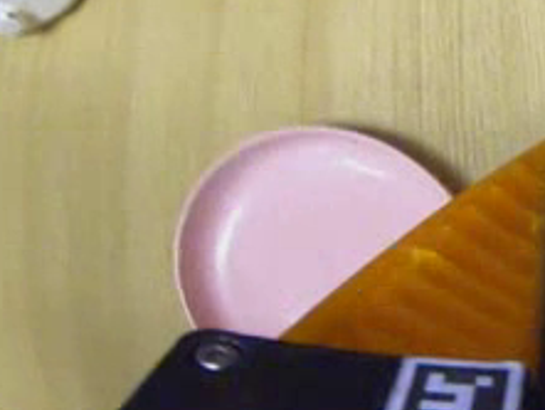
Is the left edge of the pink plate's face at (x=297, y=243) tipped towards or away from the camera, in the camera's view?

Away from the camera

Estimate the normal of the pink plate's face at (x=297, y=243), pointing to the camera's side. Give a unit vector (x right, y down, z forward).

x=-0.57, y=-0.03, z=-0.82

